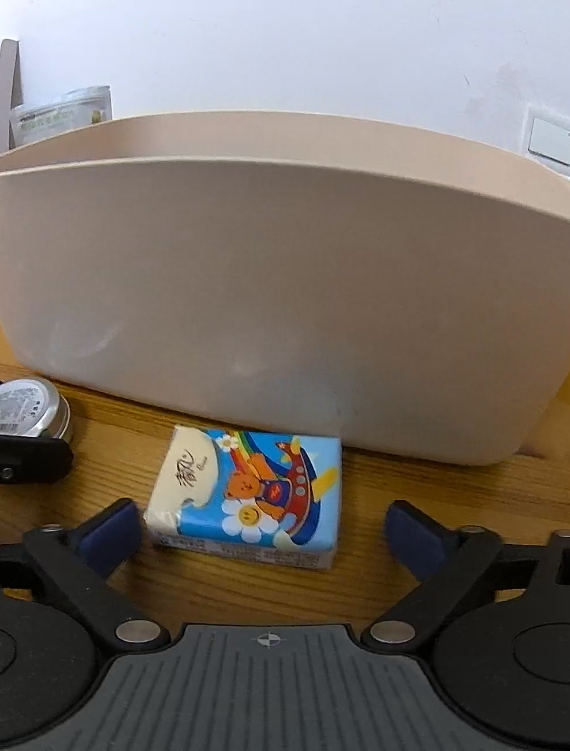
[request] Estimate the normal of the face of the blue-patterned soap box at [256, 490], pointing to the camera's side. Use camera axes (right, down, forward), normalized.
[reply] [0.04, -0.77, -0.64]
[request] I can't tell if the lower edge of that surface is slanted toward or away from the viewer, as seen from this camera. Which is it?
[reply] toward the viewer
